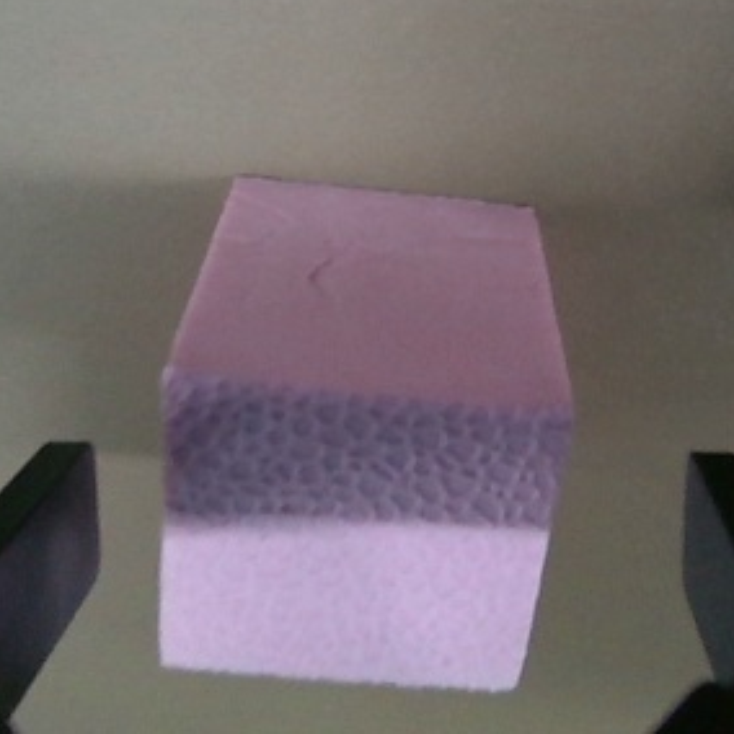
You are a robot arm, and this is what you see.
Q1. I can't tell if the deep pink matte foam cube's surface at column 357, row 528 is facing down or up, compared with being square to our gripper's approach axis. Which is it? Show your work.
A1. Normal (right, down, forward): x=-0.07, y=0.58, z=-0.81
Fingers: x=0.09, y=-0.32, z=0.94
Result: down

